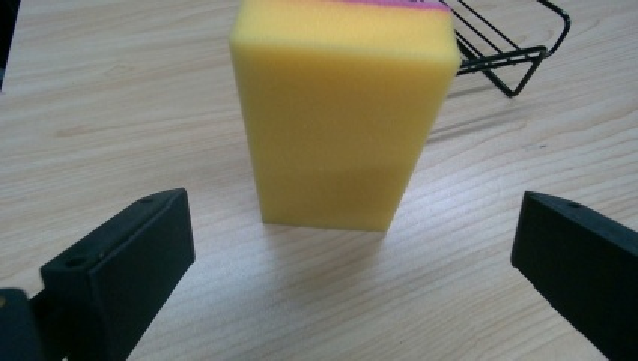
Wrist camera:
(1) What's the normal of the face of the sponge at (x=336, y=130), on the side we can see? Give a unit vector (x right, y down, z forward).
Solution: x=-0.05, y=0.80, z=-0.59
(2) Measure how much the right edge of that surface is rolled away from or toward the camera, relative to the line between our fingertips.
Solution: toward by 3°
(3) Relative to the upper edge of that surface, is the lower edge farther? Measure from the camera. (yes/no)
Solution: yes
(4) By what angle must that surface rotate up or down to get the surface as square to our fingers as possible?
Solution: turn it up by 36°
